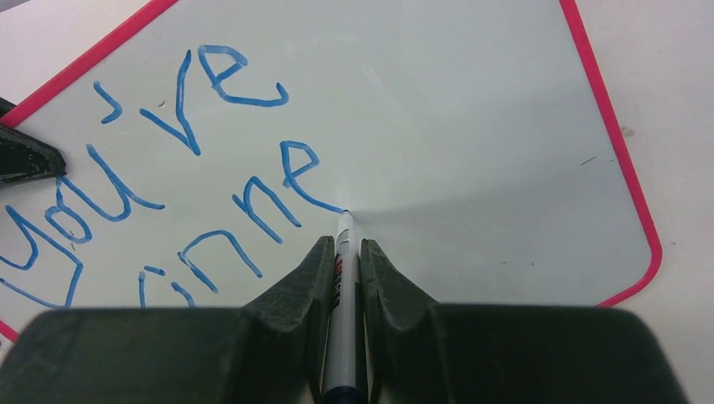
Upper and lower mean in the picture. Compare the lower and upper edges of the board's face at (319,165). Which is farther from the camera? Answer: lower
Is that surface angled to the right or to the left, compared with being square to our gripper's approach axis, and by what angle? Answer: 5° right
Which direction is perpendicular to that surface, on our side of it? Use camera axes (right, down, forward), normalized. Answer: [0.09, 0.41, -0.91]
